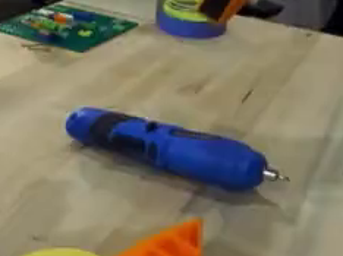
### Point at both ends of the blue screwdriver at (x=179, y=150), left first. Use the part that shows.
(x=67, y=118) and (x=287, y=181)

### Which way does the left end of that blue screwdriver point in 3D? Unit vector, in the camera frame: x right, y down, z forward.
(-0.89, -0.24, 0.38)

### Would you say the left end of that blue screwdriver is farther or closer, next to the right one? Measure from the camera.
farther

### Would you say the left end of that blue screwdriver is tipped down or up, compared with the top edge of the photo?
up

